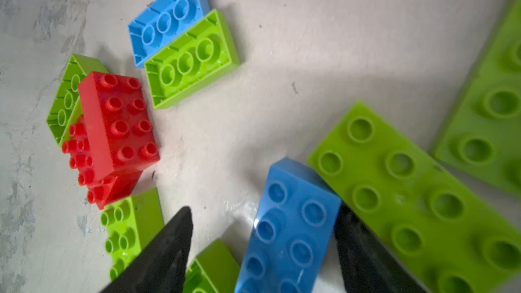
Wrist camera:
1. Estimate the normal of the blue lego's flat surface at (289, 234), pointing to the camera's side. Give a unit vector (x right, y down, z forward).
[-0.35, 0.10, -0.93]
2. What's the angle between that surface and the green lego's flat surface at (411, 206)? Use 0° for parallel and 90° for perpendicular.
5 degrees
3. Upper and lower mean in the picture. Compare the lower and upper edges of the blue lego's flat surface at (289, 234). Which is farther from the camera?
Lower
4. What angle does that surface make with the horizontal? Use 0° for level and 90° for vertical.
6 degrees
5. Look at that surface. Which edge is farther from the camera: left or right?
Left
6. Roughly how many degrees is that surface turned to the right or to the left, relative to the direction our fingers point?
23 degrees left
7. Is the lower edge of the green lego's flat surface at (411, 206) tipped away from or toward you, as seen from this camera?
Away
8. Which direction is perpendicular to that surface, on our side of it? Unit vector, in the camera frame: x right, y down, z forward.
[-0.43, 0.12, -0.90]
